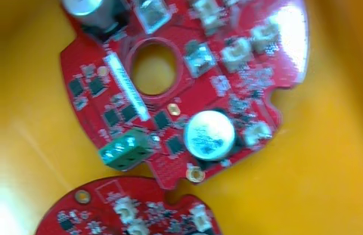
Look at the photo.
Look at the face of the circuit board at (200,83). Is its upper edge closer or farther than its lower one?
farther

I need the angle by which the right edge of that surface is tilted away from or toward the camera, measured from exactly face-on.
10 deg toward

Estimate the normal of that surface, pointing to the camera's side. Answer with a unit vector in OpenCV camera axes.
x=-0.22, y=-0.14, z=-0.97

